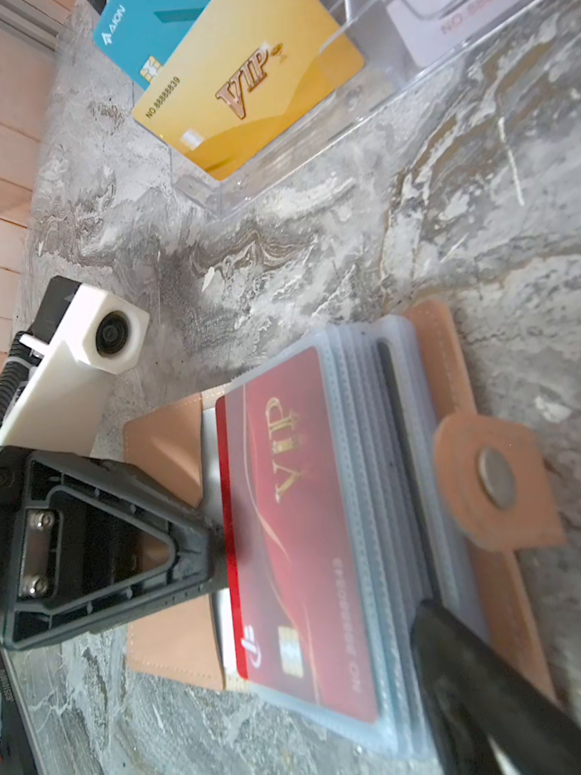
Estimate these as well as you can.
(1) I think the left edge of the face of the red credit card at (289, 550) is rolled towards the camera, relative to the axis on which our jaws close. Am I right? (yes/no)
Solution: No.
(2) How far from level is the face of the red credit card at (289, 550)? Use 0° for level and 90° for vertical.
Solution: 9 degrees.
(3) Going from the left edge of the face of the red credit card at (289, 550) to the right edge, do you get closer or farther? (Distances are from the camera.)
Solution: Closer.
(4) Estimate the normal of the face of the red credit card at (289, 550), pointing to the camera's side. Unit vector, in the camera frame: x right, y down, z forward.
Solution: (-0.79, -0.09, -0.61)
